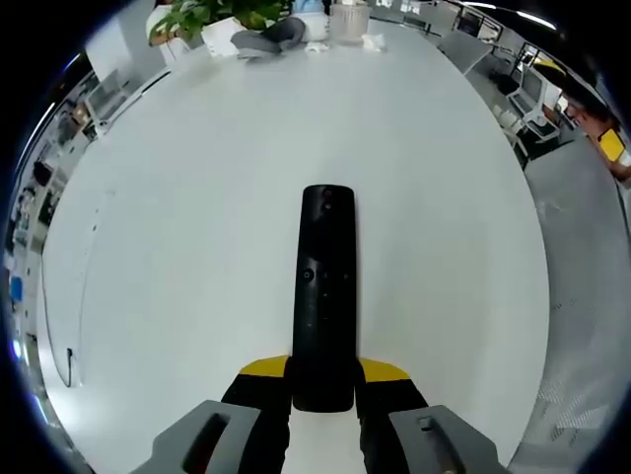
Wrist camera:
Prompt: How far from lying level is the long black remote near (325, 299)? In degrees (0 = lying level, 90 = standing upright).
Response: 1 degree

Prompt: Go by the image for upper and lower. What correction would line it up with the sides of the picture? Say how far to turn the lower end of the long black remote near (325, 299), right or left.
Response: Turn it right by 1 degree

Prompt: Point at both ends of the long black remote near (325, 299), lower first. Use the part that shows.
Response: (323, 412) and (327, 185)

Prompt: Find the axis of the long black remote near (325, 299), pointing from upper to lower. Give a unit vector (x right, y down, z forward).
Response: x=-0.04, y=0.93, z=-0.36

